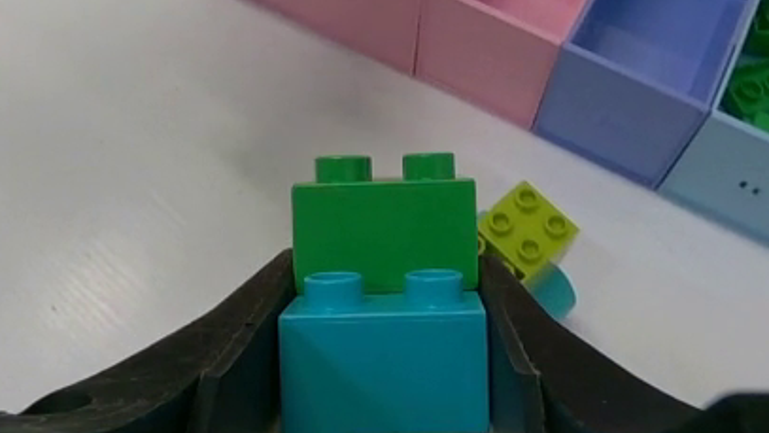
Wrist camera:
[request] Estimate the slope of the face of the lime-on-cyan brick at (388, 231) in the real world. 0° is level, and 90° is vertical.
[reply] 28 deg
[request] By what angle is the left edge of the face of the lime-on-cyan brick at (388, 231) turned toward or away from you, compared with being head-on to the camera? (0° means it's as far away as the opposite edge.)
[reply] 2 deg away
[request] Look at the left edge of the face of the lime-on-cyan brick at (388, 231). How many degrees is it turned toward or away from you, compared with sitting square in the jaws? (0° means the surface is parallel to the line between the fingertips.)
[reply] 1 deg toward
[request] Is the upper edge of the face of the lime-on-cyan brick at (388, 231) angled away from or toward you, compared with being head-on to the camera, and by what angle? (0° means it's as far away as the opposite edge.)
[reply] 2 deg toward
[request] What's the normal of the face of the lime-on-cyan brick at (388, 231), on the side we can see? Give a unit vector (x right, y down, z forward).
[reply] x=-0.04, y=0.02, z=-1.00
